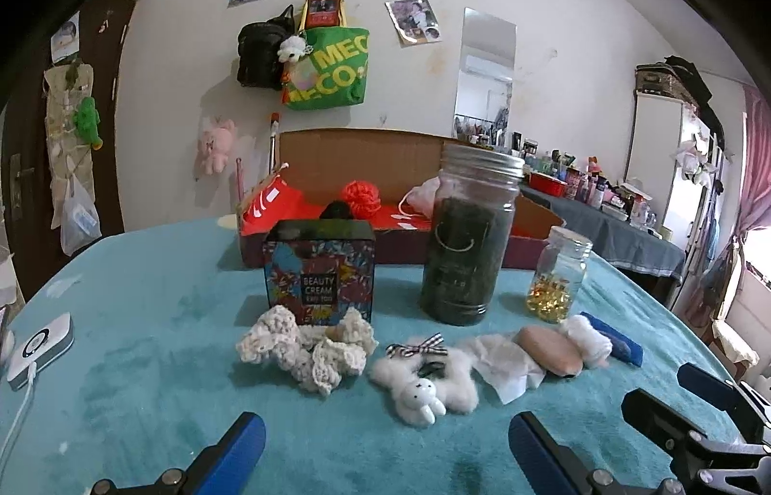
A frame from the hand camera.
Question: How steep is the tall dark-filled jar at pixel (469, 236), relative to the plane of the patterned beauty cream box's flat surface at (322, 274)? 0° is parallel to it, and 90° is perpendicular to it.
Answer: 3 degrees.

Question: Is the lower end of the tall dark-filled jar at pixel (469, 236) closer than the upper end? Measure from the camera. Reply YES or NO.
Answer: NO

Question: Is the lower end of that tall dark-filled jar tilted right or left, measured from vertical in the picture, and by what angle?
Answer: Left by 12 degrees.

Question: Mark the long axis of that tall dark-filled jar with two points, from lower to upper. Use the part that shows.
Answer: (449, 323) and (485, 149)

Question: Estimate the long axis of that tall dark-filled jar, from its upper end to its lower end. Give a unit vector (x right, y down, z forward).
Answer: [-0.10, 0.94, 0.32]

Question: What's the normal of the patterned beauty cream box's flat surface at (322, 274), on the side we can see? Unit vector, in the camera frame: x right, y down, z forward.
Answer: [0.12, 0.38, -0.92]

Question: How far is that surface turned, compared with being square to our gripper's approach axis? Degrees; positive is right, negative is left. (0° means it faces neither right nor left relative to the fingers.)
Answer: 7

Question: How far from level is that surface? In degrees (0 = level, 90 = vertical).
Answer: 89 degrees.

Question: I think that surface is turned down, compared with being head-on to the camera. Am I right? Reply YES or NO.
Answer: YES

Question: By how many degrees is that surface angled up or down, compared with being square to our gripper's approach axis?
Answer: Down by 23 degrees.

